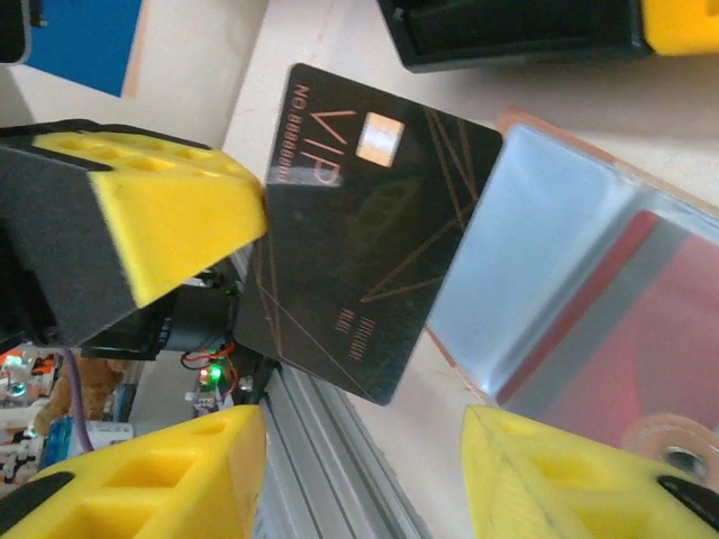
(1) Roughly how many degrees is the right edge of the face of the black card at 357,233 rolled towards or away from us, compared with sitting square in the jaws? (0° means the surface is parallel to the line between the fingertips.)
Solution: Towards by 14 deg
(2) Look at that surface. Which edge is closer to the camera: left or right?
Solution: Right
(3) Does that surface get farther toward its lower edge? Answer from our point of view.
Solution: Yep
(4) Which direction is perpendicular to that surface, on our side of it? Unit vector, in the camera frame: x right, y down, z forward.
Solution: (-0.25, 0.36, -0.90)
